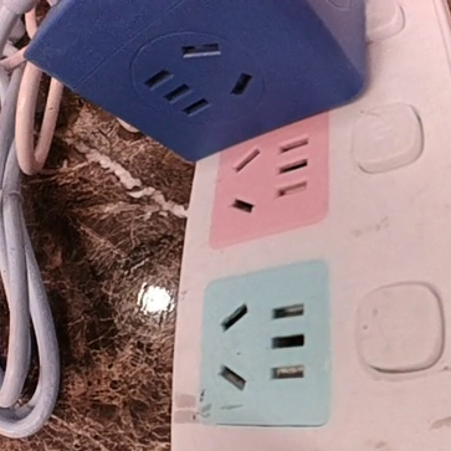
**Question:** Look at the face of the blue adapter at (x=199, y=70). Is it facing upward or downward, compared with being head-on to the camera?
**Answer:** down

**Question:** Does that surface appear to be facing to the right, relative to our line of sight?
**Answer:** nope

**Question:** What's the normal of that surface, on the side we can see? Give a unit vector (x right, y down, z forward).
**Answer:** x=-0.08, y=0.87, z=-0.48

